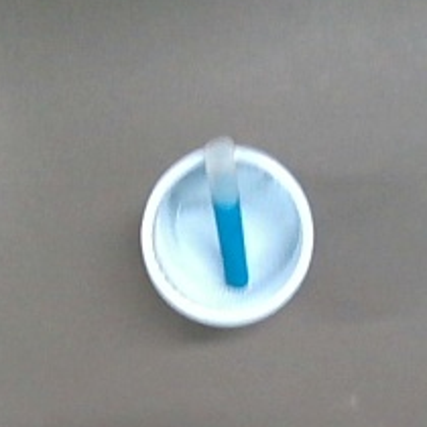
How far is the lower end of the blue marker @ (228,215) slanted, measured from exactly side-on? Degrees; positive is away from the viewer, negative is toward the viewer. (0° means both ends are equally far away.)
47

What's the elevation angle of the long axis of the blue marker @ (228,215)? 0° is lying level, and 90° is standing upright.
45°

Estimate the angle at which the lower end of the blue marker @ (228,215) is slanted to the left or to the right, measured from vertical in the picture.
9° right

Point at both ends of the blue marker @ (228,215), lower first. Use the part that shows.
(239,288) and (216,139)

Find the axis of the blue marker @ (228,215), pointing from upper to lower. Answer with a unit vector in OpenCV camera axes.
[0.12, 0.68, 0.72]

